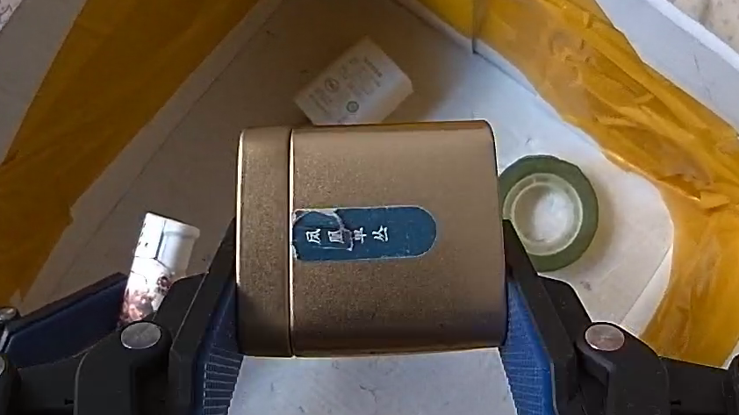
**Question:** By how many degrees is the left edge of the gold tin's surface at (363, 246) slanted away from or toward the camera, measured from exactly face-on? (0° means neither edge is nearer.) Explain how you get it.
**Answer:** Normal (right, down, forward): (-0.04, -0.13, -0.99)
Result: 3° away.

